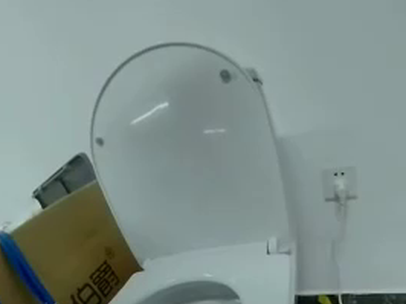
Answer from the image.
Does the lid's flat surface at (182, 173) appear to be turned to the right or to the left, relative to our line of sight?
left

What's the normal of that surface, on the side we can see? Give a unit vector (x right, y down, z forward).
[-0.33, 0.07, -0.94]

